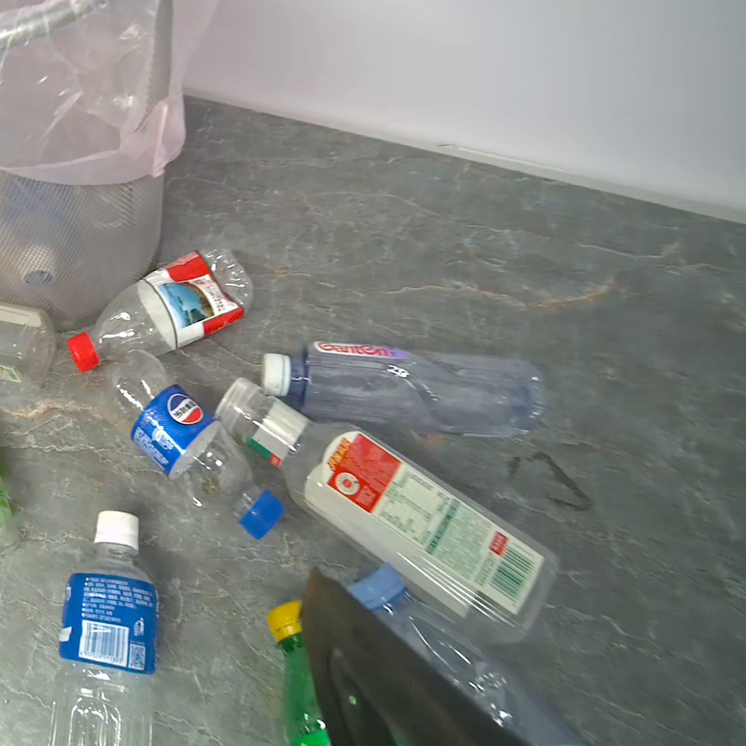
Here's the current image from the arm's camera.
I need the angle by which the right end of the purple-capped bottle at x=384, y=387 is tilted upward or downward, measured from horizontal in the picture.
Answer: 5° downward
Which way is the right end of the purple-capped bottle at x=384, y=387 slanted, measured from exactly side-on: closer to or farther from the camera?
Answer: Farther from the camera
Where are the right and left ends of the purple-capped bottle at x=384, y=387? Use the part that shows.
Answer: x=544, y=400 and x=262, y=377
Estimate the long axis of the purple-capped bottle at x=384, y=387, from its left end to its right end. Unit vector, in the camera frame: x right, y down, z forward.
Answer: (0.95, 0.06, 0.30)
